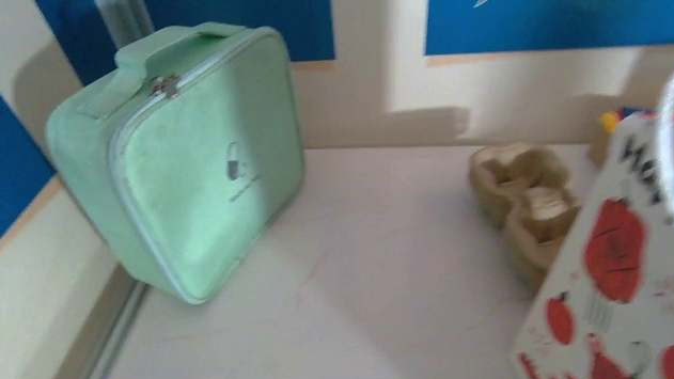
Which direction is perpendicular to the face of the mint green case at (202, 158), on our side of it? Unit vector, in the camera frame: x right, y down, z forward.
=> (0.89, 0.24, -0.39)
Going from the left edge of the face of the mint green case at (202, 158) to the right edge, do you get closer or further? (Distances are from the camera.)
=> further
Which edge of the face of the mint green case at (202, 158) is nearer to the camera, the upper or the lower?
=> upper
